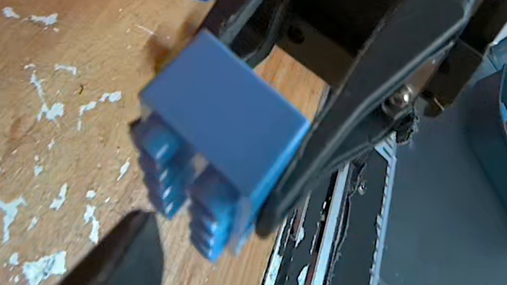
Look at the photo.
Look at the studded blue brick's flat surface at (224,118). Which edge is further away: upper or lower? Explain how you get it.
Normal (right, down, forward): x=-0.01, y=-0.15, z=-0.99
Result: the upper edge

